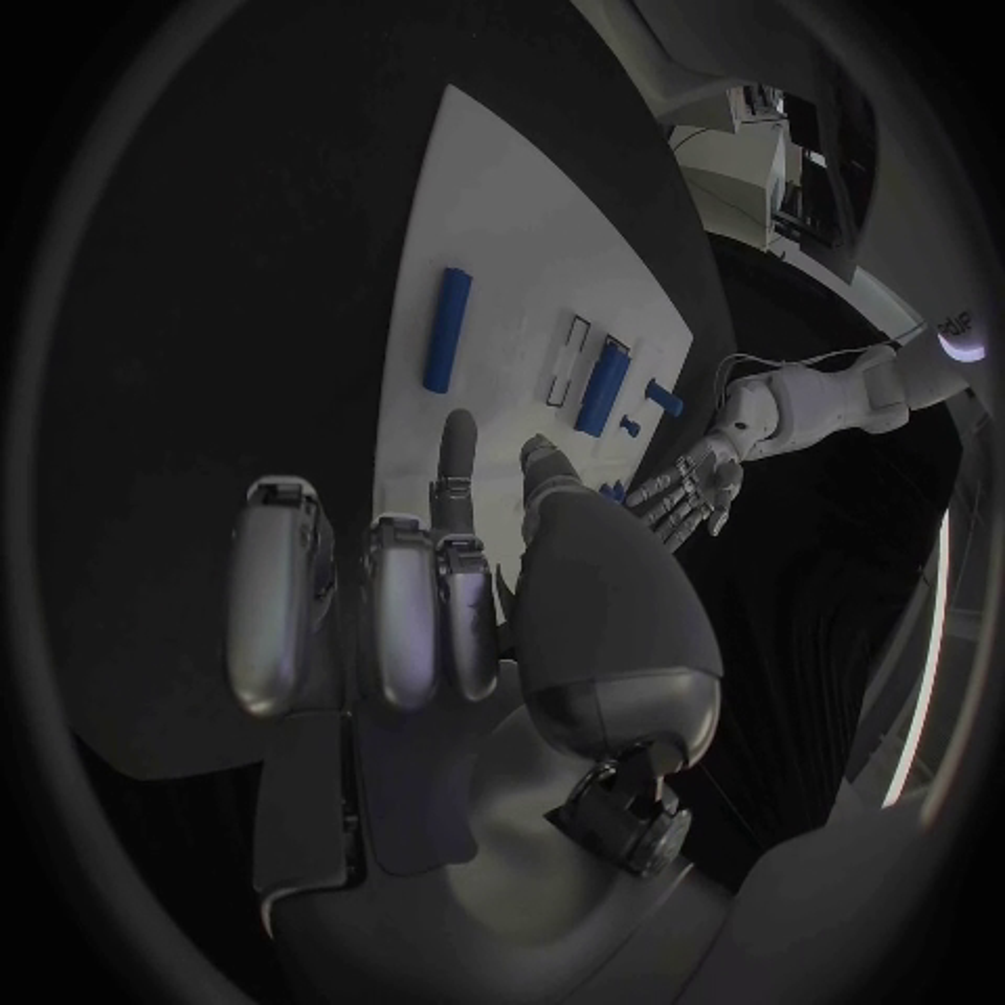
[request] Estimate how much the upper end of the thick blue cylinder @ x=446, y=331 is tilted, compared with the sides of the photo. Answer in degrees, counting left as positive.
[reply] -12
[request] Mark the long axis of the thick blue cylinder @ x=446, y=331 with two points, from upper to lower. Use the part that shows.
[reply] x=460, y=269 and x=433, y=392
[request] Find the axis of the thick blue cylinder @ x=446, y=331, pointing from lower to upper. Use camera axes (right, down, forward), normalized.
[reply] [0.32, -0.81, -0.50]
